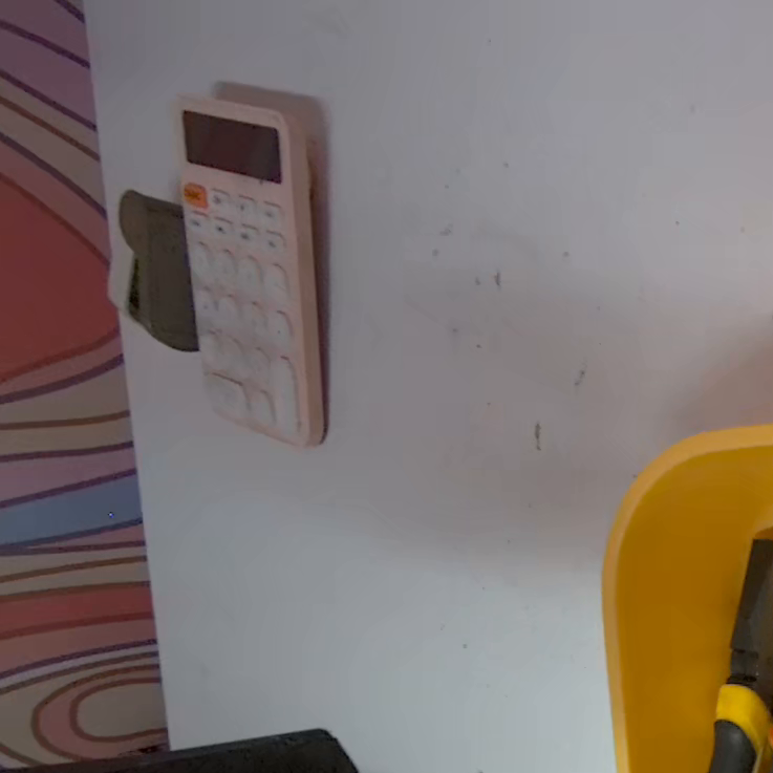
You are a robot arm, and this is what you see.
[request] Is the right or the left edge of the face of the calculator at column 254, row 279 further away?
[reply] Left.
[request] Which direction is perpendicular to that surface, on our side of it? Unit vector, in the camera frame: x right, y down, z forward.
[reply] x=-0.84, y=-0.01, z=-0.54
